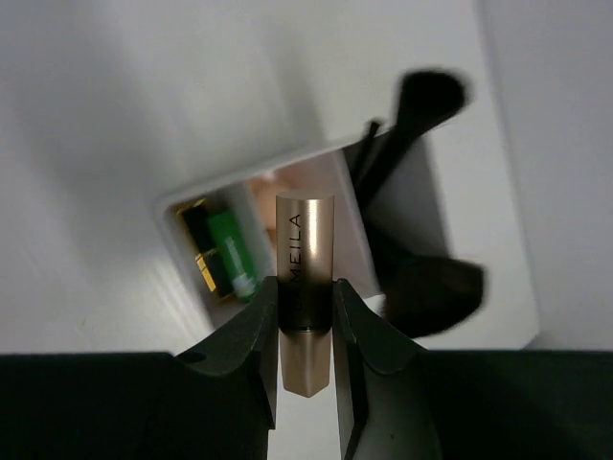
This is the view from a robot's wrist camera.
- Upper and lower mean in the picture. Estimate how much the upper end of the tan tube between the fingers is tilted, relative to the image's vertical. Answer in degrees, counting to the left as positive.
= 1
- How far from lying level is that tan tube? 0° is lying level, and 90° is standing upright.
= 6 degrees
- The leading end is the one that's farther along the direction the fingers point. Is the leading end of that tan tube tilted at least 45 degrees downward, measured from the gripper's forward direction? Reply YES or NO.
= NO
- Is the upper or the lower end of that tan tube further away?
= lower
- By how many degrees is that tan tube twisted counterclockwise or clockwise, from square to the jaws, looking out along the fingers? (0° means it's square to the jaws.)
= CCW by 1 degree
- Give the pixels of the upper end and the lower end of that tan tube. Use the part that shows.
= (303, 190) and (306, 396)
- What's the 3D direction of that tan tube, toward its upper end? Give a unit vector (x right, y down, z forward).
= (-0.02, -0.97, -0.26)
